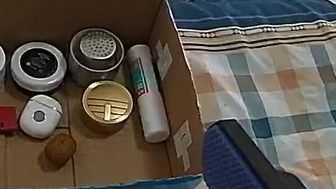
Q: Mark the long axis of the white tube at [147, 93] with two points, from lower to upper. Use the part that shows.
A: [159, 143] and [135, 44]
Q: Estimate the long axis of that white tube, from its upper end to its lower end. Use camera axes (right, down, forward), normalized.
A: [0.25, 0.85, -0.46]
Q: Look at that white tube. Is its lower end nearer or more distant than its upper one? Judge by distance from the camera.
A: nearer
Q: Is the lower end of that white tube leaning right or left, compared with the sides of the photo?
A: right
